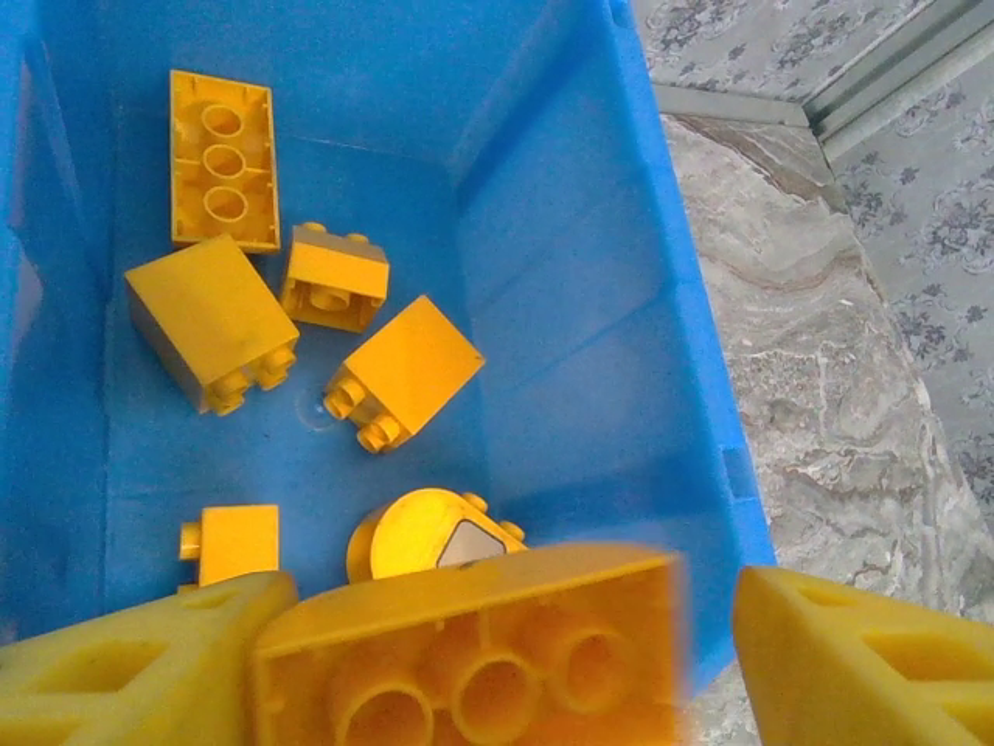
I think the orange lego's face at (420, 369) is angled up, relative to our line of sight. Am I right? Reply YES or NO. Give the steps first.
Normal (right, down, forward): x=0.43, y=-0.27, z=-0.86
Result: YES
